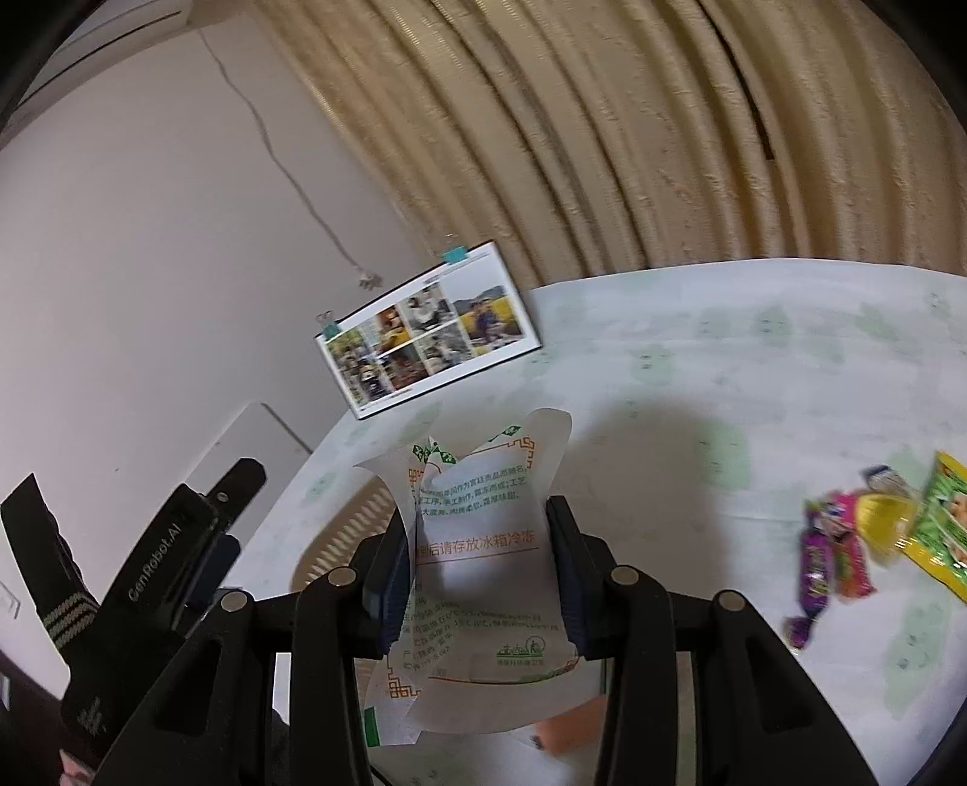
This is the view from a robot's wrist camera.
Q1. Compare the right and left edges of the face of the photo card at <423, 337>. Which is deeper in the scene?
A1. left

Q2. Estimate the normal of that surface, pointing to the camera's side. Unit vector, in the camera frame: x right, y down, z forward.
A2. [-0.20, 0.36, -0.91]

